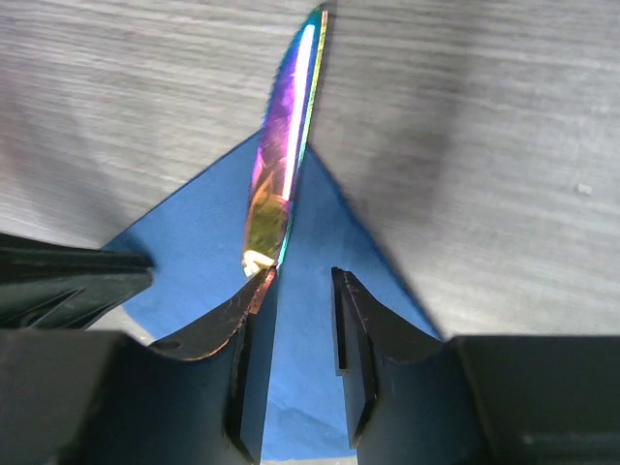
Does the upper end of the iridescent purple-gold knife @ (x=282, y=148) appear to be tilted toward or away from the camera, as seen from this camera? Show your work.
Ends: upper (x=314, y=1); lower (x=255, y=277)
Axis, lower to upper (right, down, forward): [0.23, -0.71, -0.66]
Result: Toward.
